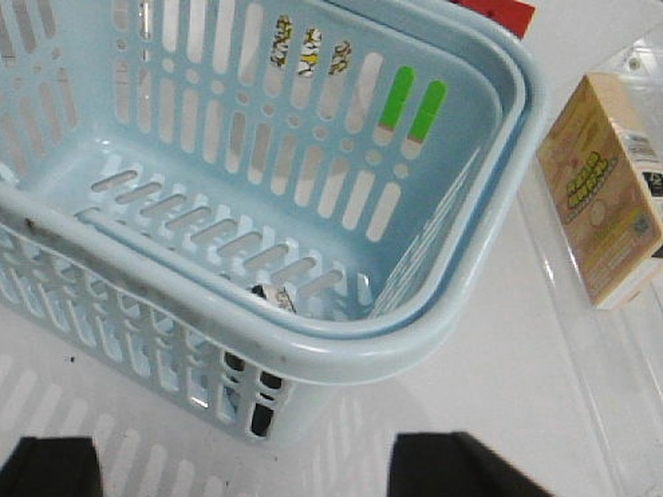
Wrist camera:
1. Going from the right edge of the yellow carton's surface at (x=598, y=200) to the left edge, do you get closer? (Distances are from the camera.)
no
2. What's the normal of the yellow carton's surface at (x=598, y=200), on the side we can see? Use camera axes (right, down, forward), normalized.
[-0.97, -0.06, -0.24]
